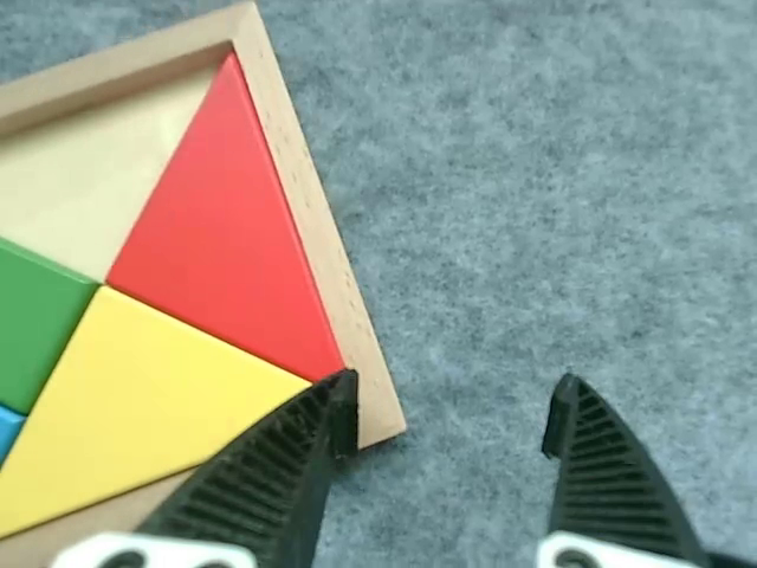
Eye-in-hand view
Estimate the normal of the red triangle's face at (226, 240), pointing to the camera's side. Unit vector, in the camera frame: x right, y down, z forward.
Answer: x=-0.02, y=-0.16, z=-0.99
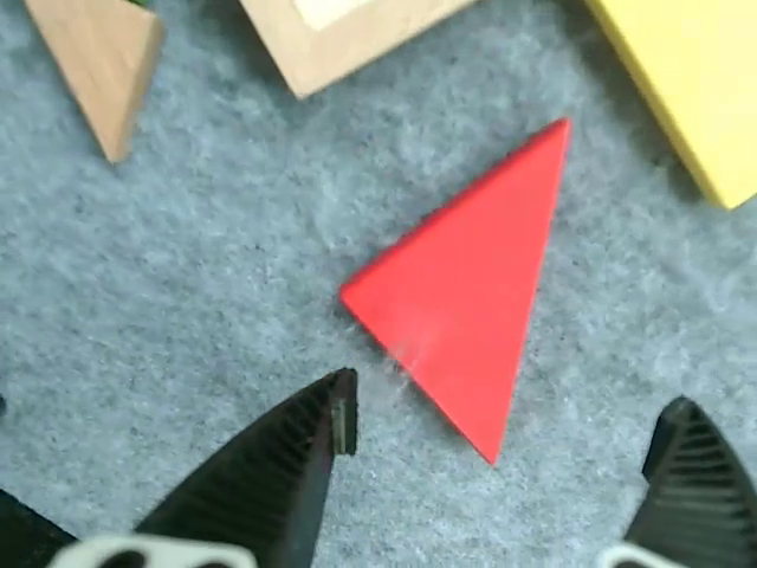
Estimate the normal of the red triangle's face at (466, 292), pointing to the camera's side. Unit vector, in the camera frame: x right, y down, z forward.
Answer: x=-0.02, y=0.39, z=-0.92
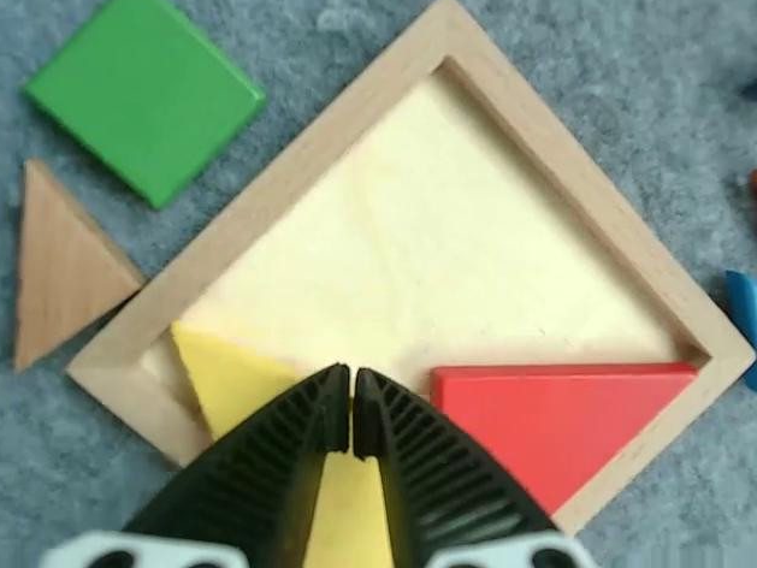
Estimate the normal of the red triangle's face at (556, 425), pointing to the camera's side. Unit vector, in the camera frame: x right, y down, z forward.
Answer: x=0.14, y=0.24, z=-0.96
